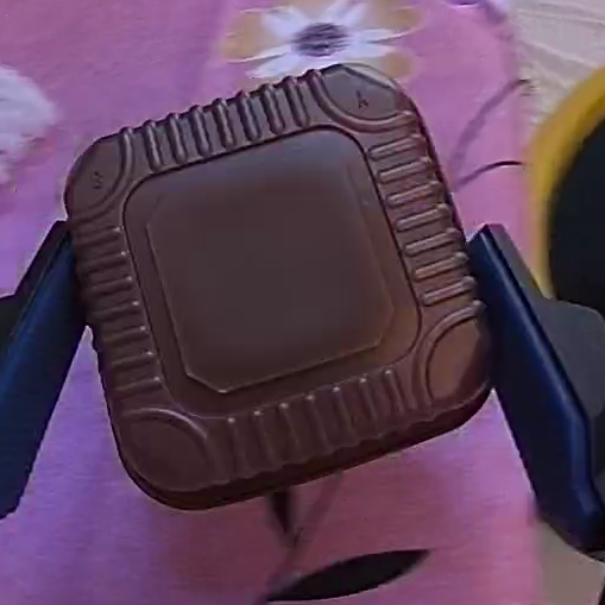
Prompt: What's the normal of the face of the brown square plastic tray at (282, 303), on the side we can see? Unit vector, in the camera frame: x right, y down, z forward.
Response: (-0.02, -0.18, -0.98)

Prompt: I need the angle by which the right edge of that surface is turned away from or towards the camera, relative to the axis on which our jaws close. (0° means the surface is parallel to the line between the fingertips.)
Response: 3° towards

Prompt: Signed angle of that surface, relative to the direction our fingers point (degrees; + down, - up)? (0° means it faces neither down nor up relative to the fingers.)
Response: -45

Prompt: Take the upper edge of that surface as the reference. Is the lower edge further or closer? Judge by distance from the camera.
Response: closer

